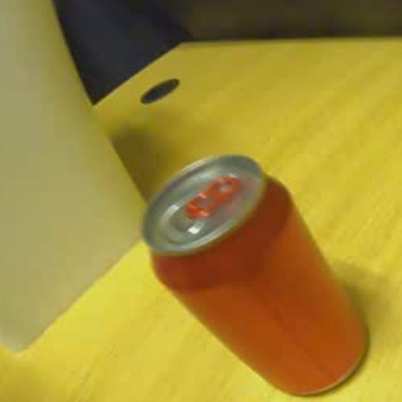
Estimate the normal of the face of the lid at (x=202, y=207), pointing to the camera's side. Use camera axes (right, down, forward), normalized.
[-0.44, -0.67, -0.61]
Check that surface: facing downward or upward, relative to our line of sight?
Up
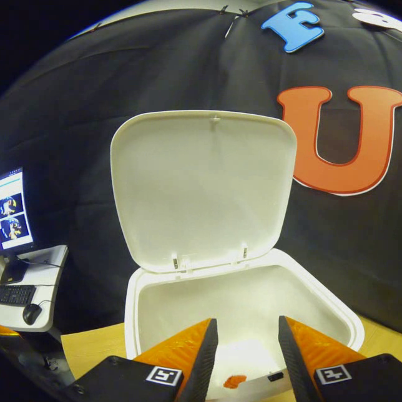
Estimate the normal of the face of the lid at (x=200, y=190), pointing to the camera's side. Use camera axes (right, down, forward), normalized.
[0.14, 0.36, -0.92]
